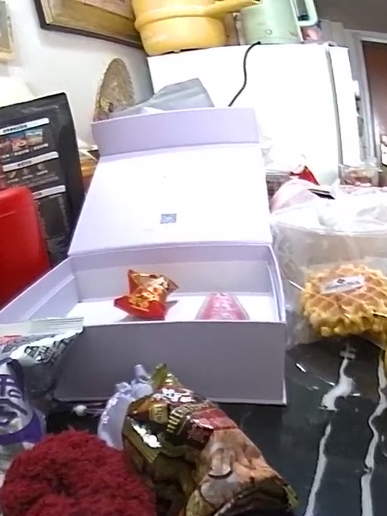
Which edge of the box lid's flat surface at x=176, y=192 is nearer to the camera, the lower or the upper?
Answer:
lower
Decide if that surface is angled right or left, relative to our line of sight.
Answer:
left
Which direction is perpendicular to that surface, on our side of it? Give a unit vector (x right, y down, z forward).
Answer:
[-0.13, -0.72, -0.69]
